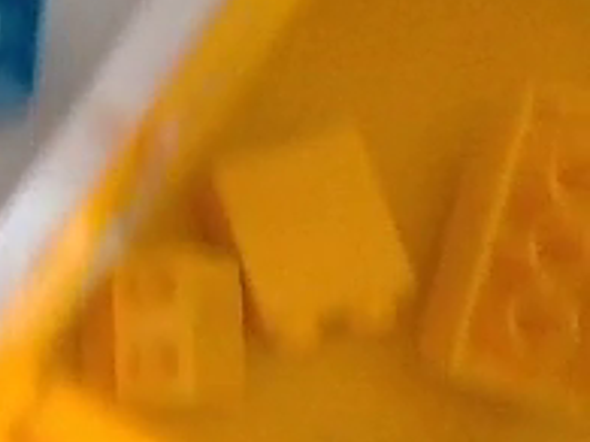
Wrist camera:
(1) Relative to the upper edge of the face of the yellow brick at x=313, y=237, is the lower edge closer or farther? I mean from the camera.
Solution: closer
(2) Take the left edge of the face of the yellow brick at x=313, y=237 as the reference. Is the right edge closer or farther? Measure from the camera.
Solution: farther
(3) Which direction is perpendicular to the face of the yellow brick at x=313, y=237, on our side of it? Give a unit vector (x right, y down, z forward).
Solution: (0.35, -0.21, -0.91)
